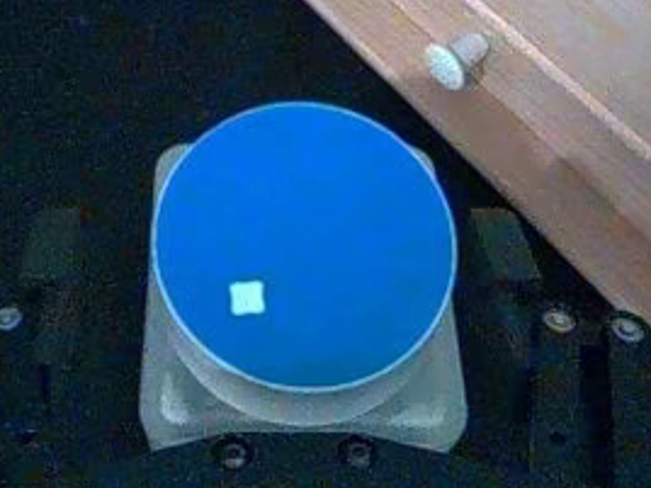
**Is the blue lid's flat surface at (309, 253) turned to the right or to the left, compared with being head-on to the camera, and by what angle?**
2 degrees right

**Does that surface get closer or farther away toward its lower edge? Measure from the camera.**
closer

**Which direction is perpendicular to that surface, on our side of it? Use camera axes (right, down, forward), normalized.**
[0.05, -0.40, -0.92]

